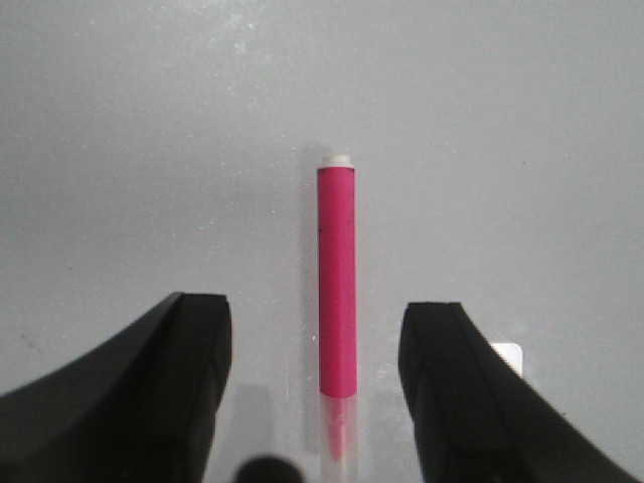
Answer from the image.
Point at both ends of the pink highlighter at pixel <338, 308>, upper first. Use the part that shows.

<336, 155> and <340, 482>

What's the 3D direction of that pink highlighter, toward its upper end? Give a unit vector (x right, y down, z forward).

(-0.01, -0.98, -0.17)

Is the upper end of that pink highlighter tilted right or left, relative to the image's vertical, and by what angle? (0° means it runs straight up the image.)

Left by 1°

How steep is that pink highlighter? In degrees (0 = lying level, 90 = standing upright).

8°

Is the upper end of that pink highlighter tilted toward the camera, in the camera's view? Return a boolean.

True

